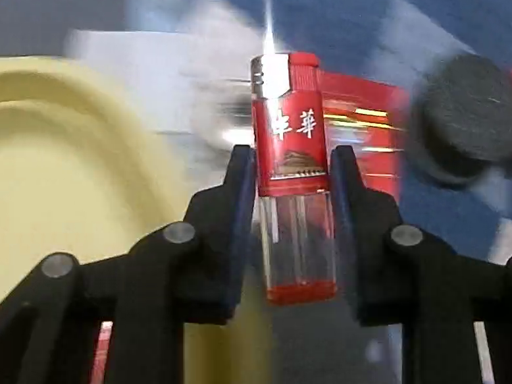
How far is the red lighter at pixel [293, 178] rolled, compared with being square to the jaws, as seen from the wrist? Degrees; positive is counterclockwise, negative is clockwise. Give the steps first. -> Ends: upper [282, 52]; lower [303, 303]
Axis, lower to upper (right, down, forward): [-0.07, -1.00, -0.01]
Fingers: [0.05, -0.56, 0.83]
Result: 6
